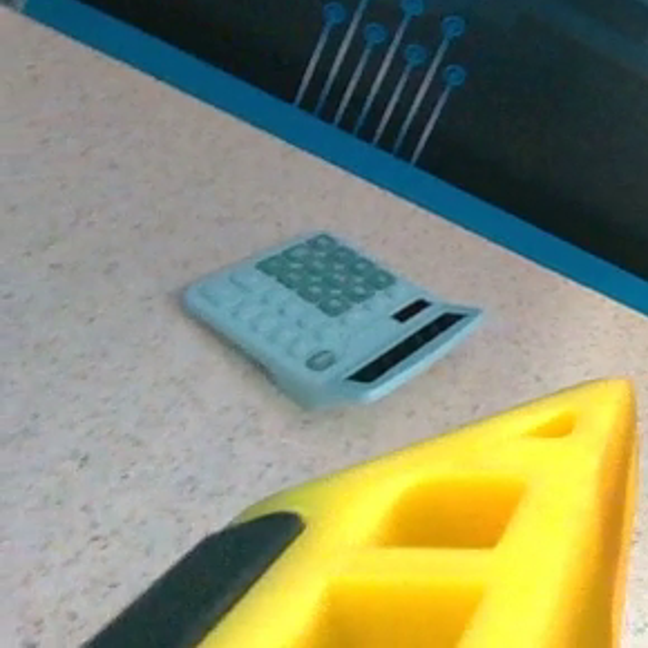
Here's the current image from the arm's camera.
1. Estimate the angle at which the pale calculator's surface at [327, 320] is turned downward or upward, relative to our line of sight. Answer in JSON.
{"direction": "up", "degrees": 51}
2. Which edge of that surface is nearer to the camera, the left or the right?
left
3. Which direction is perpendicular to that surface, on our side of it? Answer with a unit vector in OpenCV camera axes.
(0.16, -0.77, -0.62)
